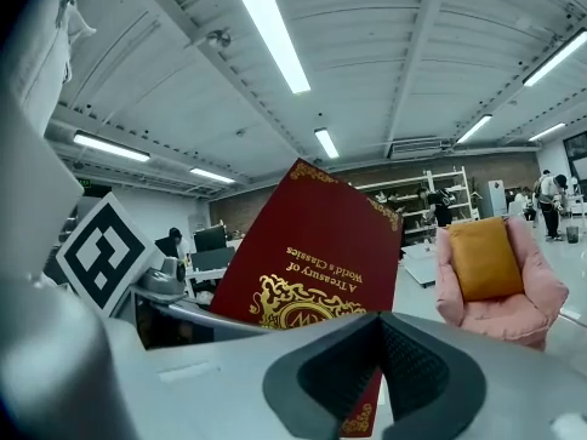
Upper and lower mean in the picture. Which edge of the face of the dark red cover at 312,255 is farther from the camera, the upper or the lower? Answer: upper
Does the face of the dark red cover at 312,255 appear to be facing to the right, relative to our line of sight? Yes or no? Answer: yes
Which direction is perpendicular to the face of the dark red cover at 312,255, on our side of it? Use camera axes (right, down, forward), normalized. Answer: x=0.12, y=-0.39, z=-0.91
